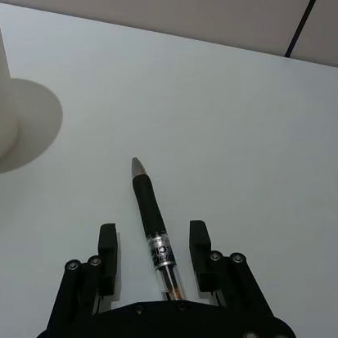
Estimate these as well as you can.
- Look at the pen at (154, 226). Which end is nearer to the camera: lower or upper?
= lower
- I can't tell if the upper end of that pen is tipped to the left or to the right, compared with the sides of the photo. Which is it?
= left
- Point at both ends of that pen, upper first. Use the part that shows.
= (134, 157) and (176, 301)
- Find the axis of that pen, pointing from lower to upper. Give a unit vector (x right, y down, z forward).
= x=-0.28, y=-0.77, z=0.58
